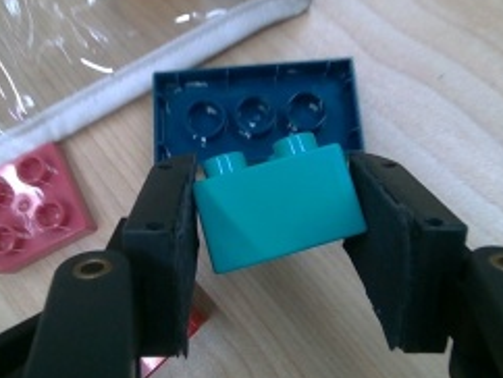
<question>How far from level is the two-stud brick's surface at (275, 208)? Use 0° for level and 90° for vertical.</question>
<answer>6°.</answer>
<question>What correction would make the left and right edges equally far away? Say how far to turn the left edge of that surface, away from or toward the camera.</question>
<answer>Turn it 5° away from the camera.</answer>
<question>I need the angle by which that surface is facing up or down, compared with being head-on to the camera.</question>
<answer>1° up.</answer>
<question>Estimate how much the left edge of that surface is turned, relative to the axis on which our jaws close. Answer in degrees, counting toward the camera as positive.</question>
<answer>-1</answer>
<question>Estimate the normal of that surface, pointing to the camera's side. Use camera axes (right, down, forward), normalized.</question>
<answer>(0.03, -0.06, -1.00)</answer>
